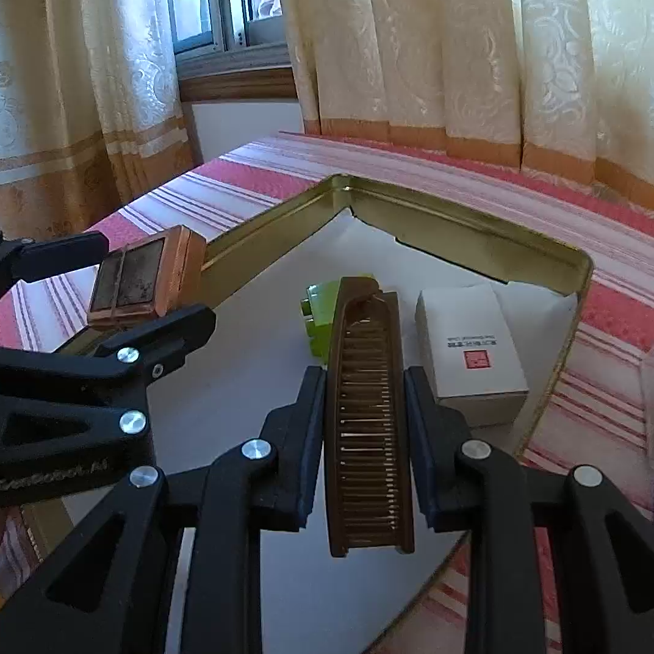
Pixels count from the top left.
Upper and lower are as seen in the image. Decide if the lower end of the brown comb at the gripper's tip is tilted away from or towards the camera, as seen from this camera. Towards
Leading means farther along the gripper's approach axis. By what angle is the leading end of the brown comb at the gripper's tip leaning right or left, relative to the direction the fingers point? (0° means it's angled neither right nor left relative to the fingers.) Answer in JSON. {"direction": "left", "degrees": 1}
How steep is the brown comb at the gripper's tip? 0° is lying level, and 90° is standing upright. 3°
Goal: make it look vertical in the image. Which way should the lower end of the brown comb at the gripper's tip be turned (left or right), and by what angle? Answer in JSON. {"turn": "left", "degrees": 1}
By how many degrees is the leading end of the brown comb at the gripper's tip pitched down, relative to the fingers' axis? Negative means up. -28
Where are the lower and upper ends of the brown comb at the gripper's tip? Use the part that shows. column 369, row 556 and column 363, row 276
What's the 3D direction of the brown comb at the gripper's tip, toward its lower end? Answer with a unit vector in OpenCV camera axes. [-0.05, 0.76, -0.64]
